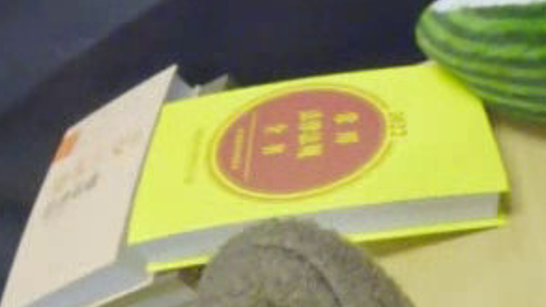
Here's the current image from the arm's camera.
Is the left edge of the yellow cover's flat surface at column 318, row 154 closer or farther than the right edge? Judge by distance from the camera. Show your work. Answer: Normal (right, down, forward): x=-0.23, y=-0.74, z=-0.63
Result: farther
